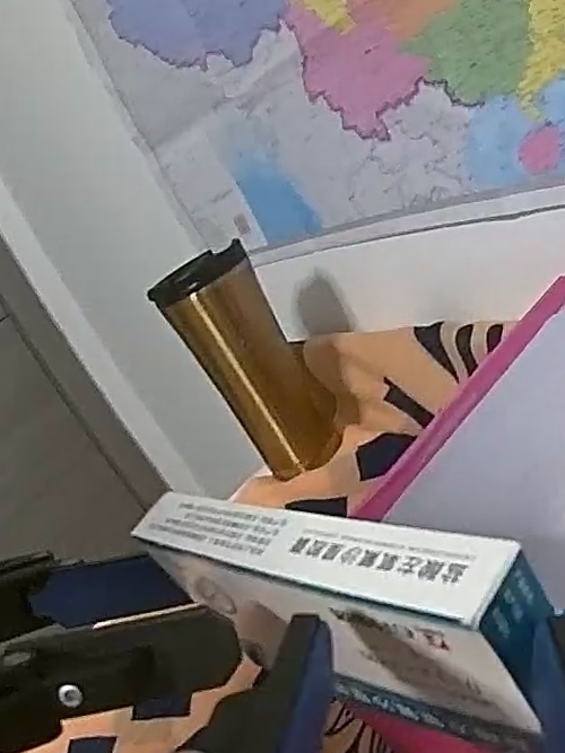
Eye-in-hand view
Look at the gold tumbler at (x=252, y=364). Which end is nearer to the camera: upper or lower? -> The upper end
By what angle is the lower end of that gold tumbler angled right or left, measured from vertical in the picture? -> Right by 30 deg
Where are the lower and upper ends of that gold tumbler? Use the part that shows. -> (x=314, y=470) and (x=193, y=258)
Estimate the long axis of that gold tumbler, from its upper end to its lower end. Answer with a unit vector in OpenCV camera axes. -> (0.45, 0.81, 0.37)
